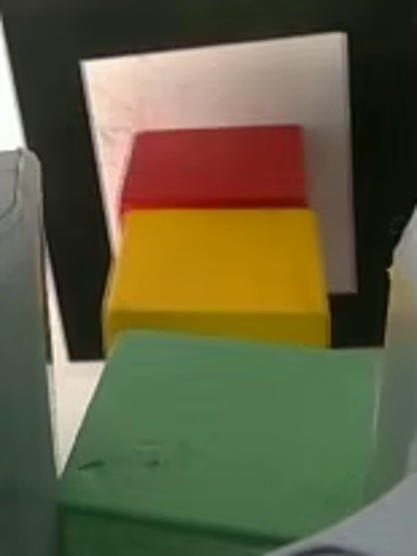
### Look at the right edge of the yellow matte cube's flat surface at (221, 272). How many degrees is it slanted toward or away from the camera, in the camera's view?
toward by 3 deg

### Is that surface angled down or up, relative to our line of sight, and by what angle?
up by 55 deg

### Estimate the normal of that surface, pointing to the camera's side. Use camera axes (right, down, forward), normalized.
x=-0.04, y=-0.82, z=-0.57

